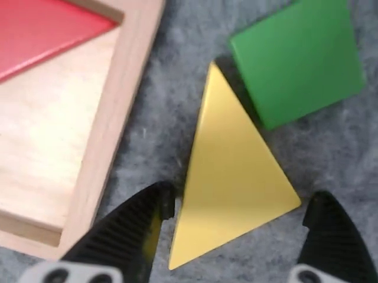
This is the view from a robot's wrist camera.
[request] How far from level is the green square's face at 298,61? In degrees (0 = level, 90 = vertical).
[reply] 1 deg
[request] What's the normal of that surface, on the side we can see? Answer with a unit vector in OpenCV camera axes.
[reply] [0.01, 0.36, -0.93]
